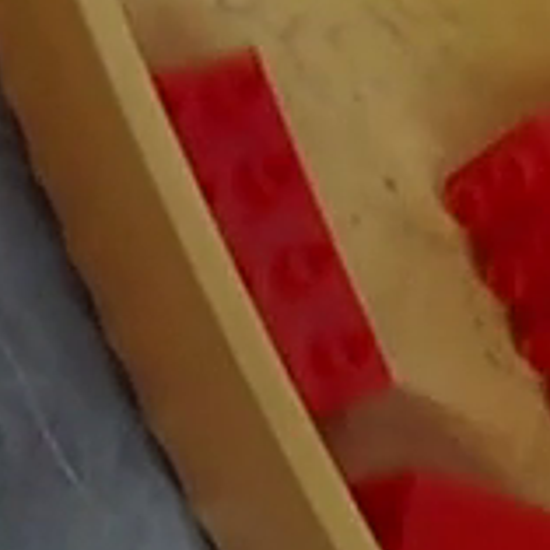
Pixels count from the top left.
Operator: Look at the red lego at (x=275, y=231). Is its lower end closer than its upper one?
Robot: yes
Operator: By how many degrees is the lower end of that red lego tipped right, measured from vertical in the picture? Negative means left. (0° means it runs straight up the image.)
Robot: 24
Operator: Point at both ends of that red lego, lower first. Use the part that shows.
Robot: (x=357, y=406) and (x=198, y=53)
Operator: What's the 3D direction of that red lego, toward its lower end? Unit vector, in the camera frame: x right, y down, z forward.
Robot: (0.41, 0.90, -0.14)
